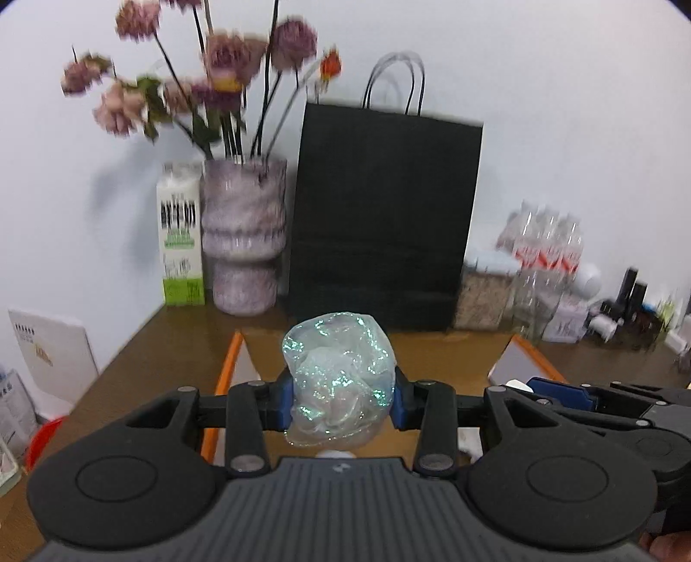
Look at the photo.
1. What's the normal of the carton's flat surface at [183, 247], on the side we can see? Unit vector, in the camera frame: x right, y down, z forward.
[0.27, 0.36, -0.89]
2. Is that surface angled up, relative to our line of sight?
nope
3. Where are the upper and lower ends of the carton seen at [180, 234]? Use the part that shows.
[178, 162] and [188, 306]
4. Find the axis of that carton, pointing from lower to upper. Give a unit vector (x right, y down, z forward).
[0.05, -0.94, -0.34]
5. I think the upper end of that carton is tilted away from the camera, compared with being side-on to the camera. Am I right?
nope
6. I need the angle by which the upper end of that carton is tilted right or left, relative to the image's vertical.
left by 4°
